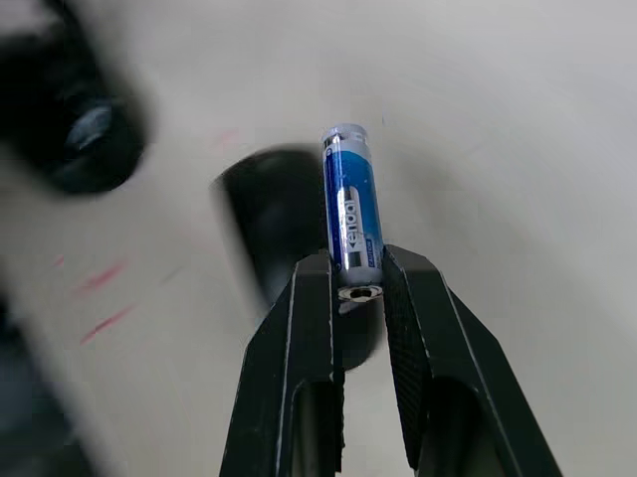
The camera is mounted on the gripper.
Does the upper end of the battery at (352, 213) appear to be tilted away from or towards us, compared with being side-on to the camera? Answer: Away
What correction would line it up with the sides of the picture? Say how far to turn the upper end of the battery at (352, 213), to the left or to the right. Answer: Turn it right by 6 deg
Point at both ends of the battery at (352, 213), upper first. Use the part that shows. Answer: (343, 124) and (360, 301)
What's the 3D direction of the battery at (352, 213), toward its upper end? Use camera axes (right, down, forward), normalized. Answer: x=-0.03, y=-0.85, z=0.52
